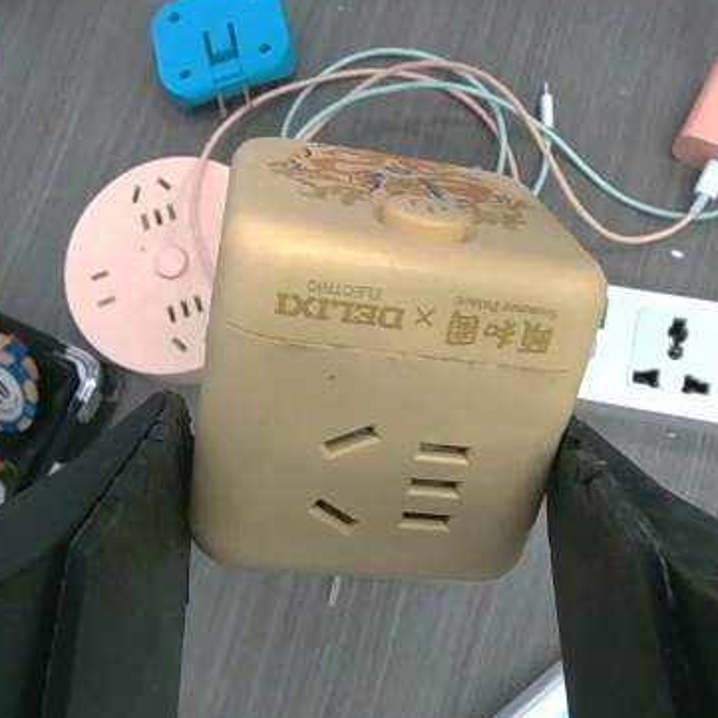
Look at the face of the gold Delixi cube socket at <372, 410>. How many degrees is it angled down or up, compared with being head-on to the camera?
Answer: 32° down
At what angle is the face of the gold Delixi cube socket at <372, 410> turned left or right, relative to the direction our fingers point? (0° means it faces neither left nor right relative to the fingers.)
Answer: 8° right
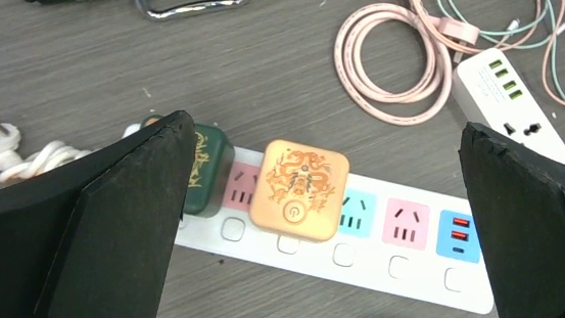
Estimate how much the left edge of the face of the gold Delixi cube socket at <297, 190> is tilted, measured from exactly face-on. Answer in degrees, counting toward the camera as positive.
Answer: 1
